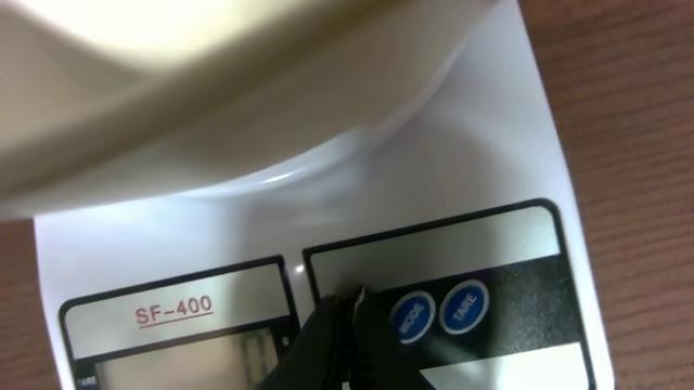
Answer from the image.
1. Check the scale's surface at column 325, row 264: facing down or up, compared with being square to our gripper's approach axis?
Up.
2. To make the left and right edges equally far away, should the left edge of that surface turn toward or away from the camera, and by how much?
Turn it 8 degrees toward the camera.
